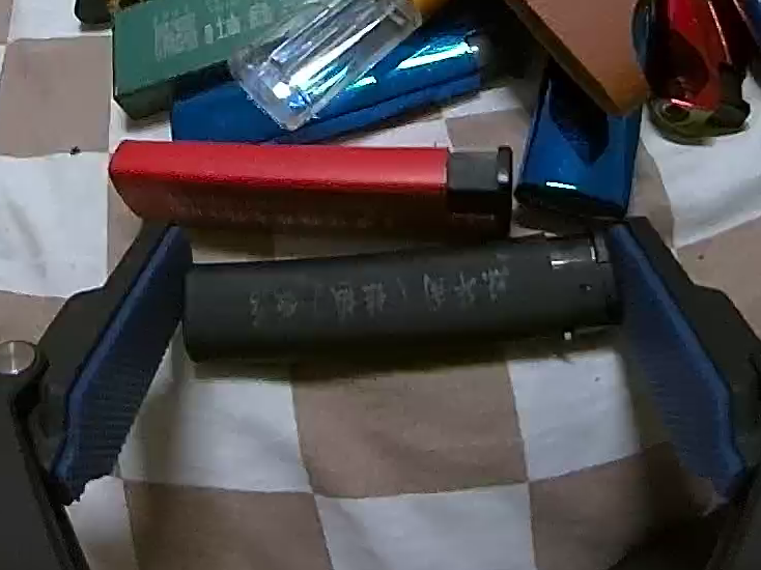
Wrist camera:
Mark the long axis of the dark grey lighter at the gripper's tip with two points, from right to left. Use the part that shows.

617,273 and 182,320

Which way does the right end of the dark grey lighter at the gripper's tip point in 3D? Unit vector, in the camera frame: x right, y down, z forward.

(0.99, -0.11, -0.08)

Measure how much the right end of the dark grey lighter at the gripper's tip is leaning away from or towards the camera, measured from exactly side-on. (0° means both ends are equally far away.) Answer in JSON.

{"direction": "towards", "degrees": 4}

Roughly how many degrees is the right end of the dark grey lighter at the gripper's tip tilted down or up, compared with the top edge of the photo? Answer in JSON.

{"direction": "up", "degrees": 6}

